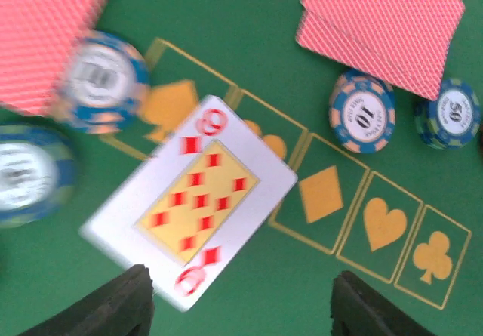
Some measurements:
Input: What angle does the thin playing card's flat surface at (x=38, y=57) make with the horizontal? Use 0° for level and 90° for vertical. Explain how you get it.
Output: Normal (right, down, forward): x=0.29, y=-0.07, z=-0.96
Up: x=0.27, y=-0.05, z=-0.96
Result: 1°
